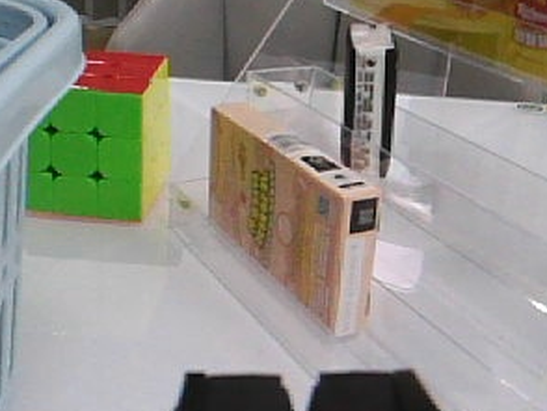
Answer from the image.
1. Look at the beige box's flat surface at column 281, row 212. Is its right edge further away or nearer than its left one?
nearer
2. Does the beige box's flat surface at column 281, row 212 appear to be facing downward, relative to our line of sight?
yes
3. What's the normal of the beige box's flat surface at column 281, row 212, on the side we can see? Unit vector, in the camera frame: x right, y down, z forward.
[-0.87, 0.15, -0.47]
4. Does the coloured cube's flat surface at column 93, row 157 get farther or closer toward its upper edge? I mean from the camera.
closer
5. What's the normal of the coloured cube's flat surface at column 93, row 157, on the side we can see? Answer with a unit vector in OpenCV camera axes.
[-0.07, 0.43, -0.90]
